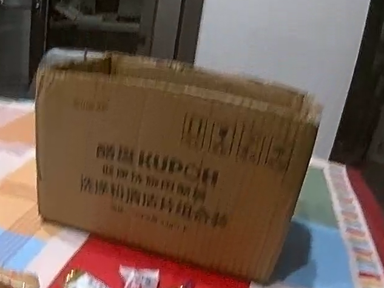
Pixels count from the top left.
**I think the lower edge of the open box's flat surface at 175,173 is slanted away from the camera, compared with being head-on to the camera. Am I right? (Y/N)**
Y

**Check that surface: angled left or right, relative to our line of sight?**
Left.

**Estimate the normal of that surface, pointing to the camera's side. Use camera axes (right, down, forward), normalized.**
x=-0.27, y=0.30, z=-0.91

